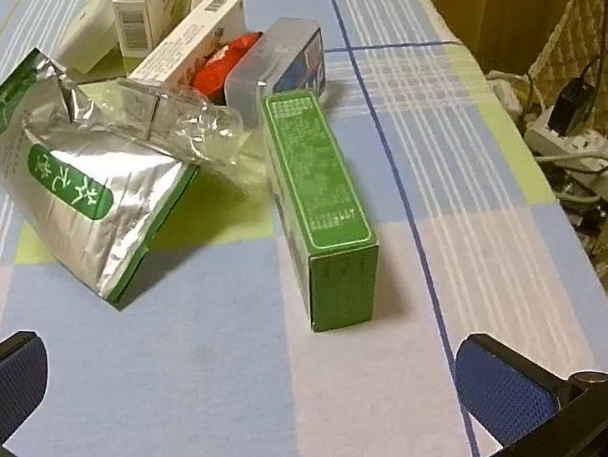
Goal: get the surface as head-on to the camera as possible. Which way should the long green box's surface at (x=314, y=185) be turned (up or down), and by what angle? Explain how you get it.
Normal (right, down, forward): x=-0.03, y=-0.67, z=-0.74
Result: Turn it down by 46 deg

